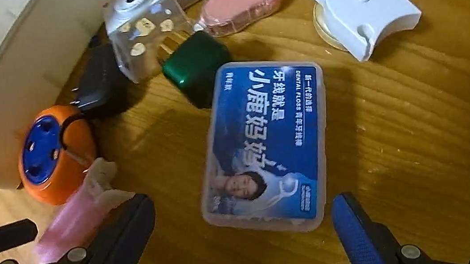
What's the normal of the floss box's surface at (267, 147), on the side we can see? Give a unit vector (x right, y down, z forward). x=-0.21, y=-0.30, z=-0.93
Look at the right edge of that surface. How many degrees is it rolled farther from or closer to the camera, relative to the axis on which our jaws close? Closer by 11 degrees.
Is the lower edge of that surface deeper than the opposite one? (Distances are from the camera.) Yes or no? No.
